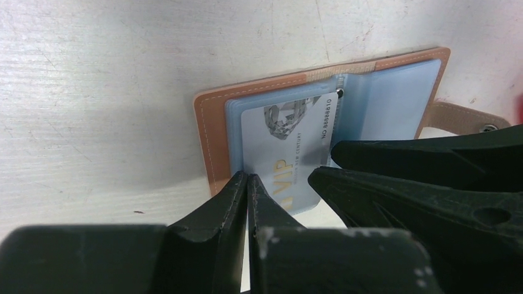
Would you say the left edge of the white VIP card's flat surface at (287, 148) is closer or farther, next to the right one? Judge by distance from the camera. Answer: Closer.
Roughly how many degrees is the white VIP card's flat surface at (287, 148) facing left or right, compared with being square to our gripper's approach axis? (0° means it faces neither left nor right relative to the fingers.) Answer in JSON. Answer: {"direction": "right", "degrees": 23}
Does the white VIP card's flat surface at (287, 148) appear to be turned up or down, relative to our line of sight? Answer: Down.
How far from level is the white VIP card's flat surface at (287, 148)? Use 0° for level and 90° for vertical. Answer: 4 degrees.
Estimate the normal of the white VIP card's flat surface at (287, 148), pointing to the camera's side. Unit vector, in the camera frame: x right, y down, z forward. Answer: (0.38, 0.50, -0.78)
